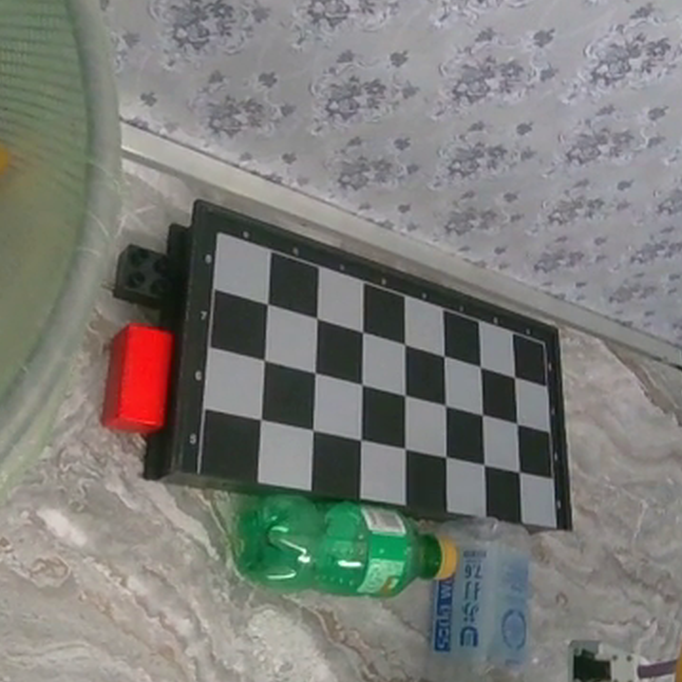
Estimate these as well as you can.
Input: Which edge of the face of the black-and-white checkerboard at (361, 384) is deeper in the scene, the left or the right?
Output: right
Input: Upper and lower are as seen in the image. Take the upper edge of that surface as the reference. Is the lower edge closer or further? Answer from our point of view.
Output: closer
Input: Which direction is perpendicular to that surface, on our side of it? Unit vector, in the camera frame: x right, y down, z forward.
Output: (0.59, -0.28, -0.76)
